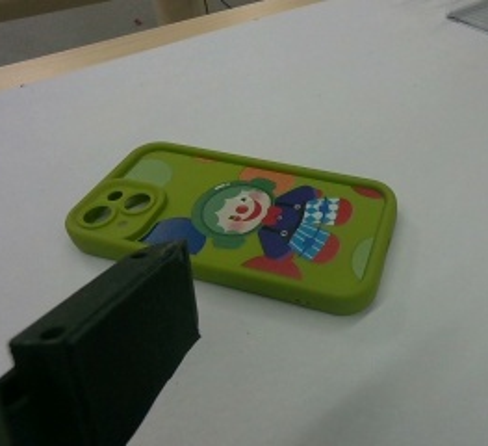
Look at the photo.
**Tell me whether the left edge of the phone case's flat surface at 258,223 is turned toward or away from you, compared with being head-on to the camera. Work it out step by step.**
Normal (right, down, forward): x=-0.17, y=-0.68, z=-0.71
Result: Away from me.

